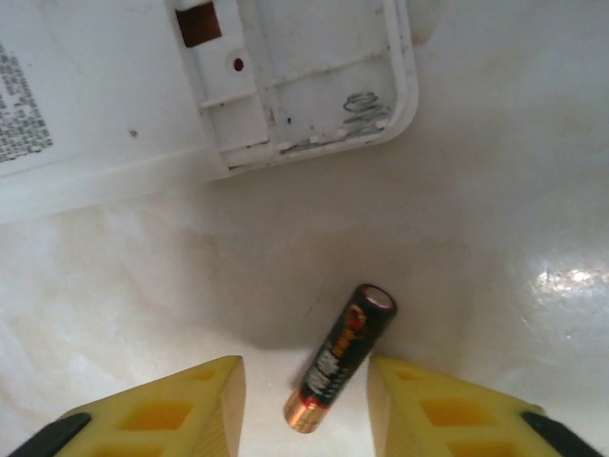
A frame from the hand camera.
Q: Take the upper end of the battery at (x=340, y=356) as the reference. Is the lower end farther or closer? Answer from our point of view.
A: Farther.
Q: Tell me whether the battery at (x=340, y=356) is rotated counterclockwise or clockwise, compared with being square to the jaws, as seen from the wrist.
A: CW.
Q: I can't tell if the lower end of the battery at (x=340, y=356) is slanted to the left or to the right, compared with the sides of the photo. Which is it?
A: Left.
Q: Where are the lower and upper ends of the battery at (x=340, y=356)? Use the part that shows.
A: (x=293, y=429) and (x=383, y=290)
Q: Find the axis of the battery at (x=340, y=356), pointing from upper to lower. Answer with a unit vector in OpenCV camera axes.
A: x=-0.39, y=0.82, z=0.41
